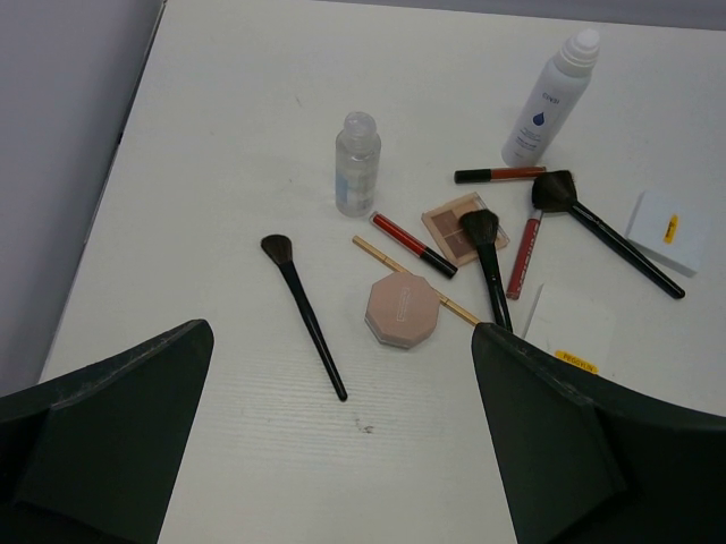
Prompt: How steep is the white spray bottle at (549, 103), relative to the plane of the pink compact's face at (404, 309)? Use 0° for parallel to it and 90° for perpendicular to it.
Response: 85 deg

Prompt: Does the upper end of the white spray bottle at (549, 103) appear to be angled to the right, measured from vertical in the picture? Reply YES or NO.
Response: YES

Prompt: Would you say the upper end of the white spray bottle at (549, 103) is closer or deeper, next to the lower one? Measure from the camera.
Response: closer

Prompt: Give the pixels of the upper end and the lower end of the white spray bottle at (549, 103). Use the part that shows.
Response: (592, 29) and (512, 167)

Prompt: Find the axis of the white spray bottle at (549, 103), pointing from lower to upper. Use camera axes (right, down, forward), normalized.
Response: x=0.09, y=-0.45, z=-0.89

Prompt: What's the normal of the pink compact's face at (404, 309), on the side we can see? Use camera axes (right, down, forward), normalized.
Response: x=0.04, y=-0.39, z=-0.92

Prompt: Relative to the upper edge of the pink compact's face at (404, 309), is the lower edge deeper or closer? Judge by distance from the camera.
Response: closer

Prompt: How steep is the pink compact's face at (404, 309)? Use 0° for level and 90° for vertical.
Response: 2 deg

